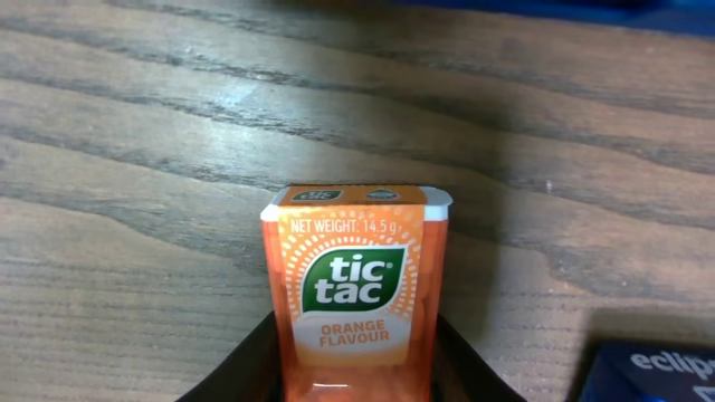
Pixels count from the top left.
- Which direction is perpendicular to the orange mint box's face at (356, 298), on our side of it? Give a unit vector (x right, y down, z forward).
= (0.02, 0.23, -0.97)
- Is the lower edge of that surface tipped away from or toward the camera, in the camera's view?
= Away from the camera.
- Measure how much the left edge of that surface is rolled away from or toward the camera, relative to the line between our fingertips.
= Toward the camera by 4°.
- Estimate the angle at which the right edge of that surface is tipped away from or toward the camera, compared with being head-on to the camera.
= Away from the camera by 1°.
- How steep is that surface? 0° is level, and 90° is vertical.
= 2°.
